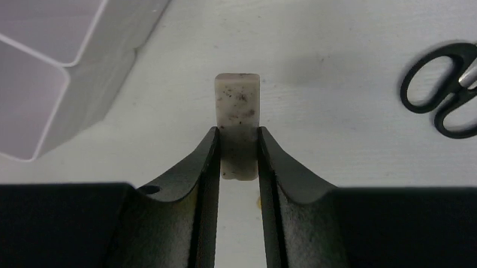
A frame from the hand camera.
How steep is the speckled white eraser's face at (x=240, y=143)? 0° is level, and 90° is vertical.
14°
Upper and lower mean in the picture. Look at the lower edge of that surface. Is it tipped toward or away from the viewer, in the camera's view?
Away
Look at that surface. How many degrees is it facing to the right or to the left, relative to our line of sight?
Left by 3°
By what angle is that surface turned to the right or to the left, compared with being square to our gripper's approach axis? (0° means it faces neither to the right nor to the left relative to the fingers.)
Left by 2°
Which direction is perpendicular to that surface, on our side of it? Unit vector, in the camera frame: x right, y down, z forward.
(-0.05, 0.48, -0.88)
